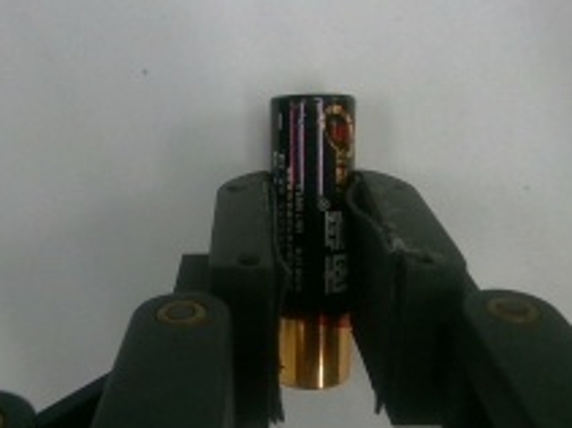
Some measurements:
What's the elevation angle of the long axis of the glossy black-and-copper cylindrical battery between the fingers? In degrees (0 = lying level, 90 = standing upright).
0 degrees.
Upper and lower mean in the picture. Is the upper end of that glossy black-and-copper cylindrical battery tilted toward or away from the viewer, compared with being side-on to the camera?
Toward.
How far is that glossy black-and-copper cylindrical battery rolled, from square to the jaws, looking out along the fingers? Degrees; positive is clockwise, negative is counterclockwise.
-3
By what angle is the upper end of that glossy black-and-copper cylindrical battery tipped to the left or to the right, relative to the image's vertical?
Left by 2 degrees.
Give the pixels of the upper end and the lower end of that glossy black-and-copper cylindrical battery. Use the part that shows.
<309, 95> and <317, 388>
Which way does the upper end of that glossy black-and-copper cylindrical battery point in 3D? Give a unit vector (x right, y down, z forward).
(-0.03, -0.99, -0.14)
